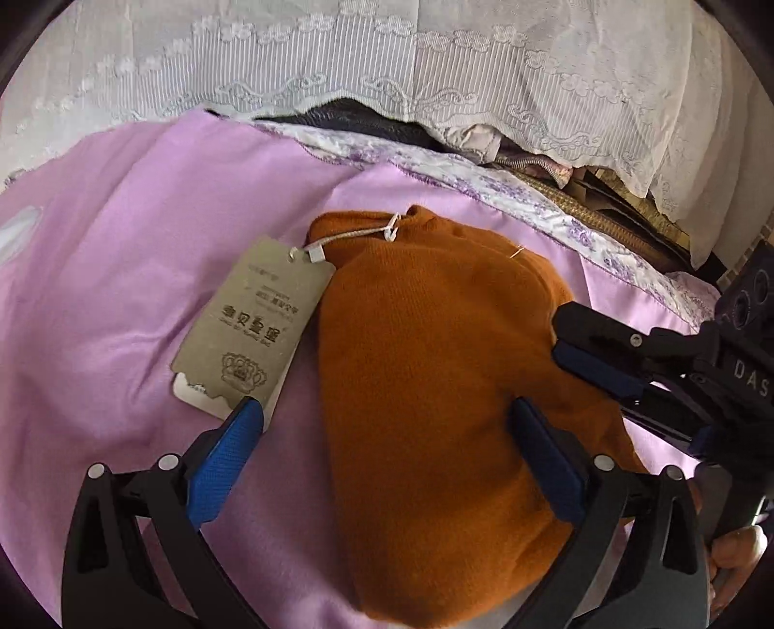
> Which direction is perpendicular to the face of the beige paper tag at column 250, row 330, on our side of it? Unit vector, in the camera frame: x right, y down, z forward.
[0.19, -0.52, -0.83]
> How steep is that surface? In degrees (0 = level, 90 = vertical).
7 deg
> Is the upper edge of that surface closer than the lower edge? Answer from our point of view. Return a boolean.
false
